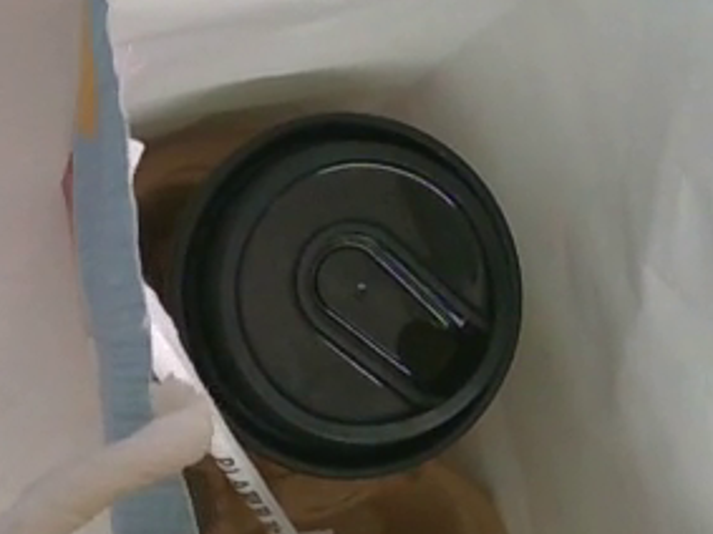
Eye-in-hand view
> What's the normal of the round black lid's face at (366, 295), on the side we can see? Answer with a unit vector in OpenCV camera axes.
(0.32, -0.08, -0.94)
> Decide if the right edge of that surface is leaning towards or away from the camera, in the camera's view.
Away from the camera
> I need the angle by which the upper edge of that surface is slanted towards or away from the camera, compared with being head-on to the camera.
3° away from the camera
